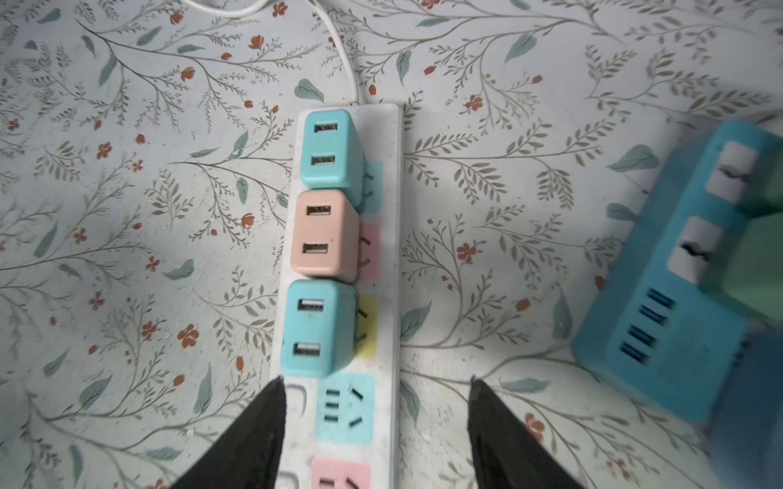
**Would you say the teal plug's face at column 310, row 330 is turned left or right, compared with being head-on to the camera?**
left

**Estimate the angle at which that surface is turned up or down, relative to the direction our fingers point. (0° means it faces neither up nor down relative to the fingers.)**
up by 40°

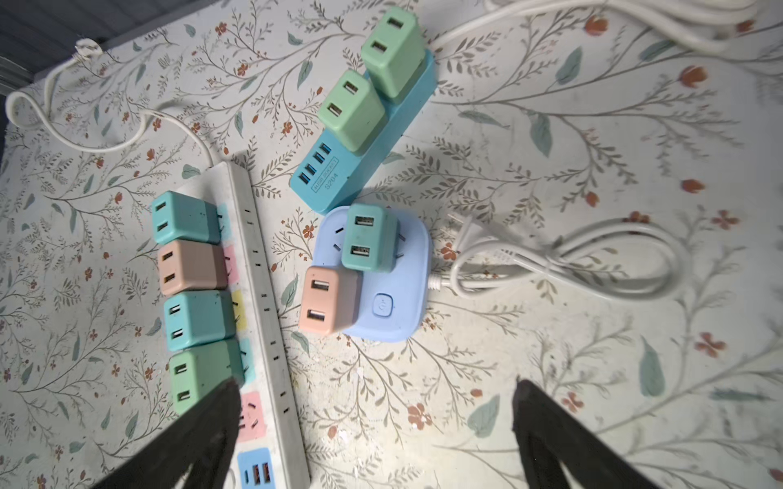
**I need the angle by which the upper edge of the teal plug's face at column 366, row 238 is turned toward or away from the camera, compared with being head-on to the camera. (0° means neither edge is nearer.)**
away by 6°

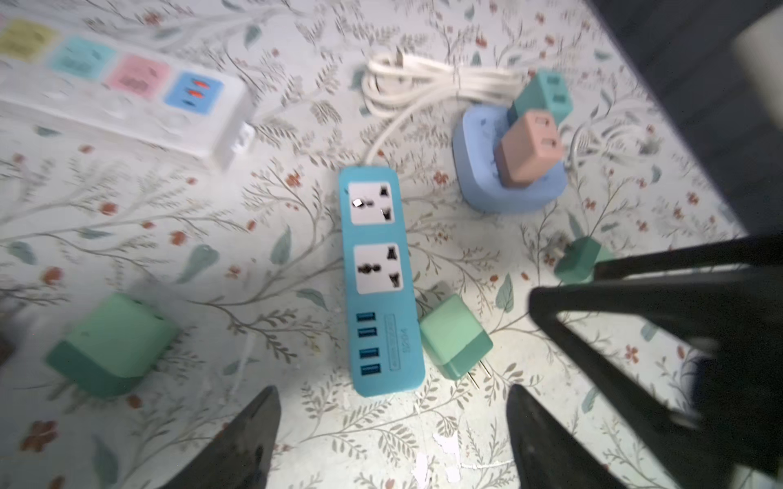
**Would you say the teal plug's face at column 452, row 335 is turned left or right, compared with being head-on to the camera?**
right

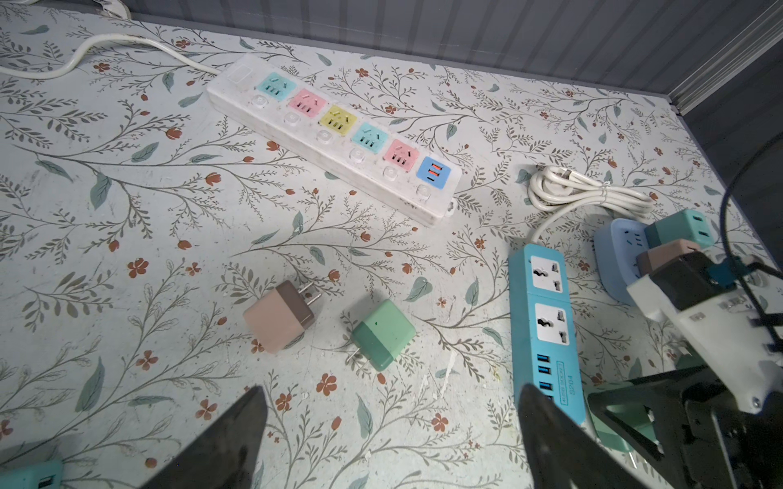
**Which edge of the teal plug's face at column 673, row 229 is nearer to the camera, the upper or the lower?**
lower

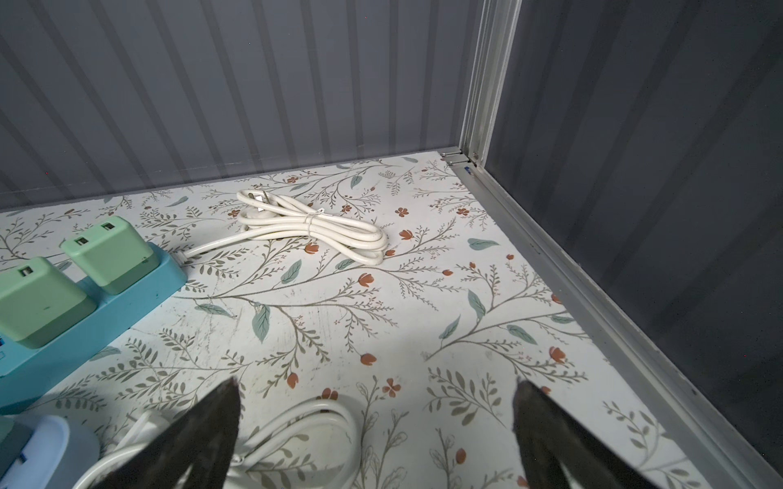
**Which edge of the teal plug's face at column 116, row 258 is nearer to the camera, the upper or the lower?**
upper

